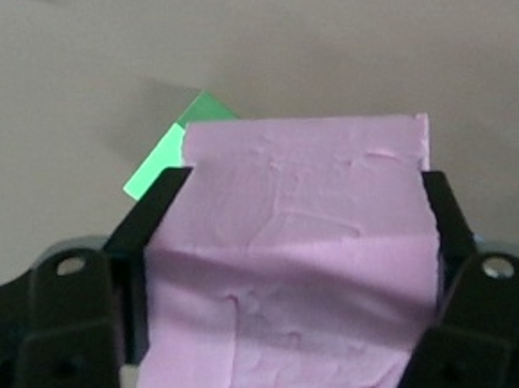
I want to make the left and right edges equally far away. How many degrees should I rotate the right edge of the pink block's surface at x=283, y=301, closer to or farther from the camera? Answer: turn it 2 deg farther from the camera
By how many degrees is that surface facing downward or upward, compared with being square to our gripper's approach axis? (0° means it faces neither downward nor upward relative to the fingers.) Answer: 3 deg down
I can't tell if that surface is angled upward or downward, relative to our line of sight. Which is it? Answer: down
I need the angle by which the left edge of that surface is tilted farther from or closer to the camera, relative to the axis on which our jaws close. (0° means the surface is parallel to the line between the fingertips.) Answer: 3 deg closer
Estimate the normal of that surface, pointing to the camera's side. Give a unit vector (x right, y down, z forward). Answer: (-0.07, 0.43, -0.90)
